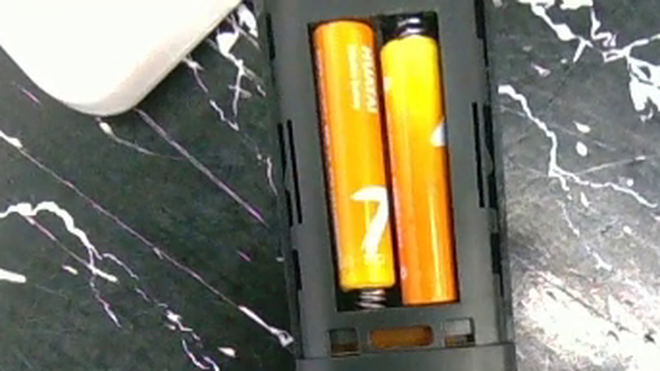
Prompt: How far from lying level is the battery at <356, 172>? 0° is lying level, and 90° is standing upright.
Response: 1 deg

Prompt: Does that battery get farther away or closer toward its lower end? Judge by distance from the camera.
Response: Closer

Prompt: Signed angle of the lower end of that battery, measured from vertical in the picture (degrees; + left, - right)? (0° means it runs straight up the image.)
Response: -5

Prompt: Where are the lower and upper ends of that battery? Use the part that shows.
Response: <368, 305> and <343, 21>

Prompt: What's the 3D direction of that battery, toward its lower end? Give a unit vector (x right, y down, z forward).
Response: (0.07, 0.98, -0.17)

